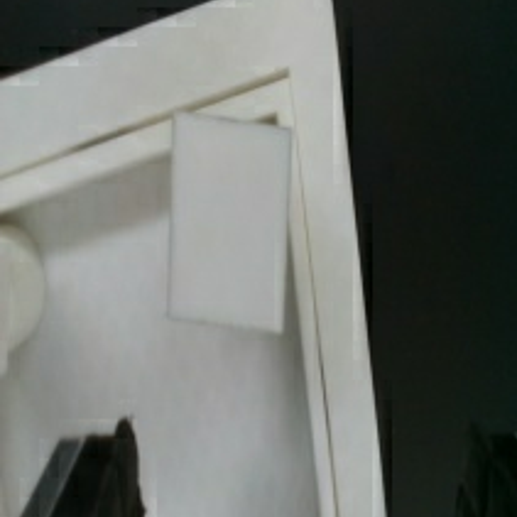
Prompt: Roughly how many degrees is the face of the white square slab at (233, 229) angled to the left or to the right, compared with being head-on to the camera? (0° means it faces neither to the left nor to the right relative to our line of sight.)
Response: To the left by 6°

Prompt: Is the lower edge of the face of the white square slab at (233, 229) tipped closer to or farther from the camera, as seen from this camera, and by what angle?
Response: Farther from the camera by 3°

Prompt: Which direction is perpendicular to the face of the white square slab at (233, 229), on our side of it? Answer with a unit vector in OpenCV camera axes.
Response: (-0.05, 0.09, -1.00)

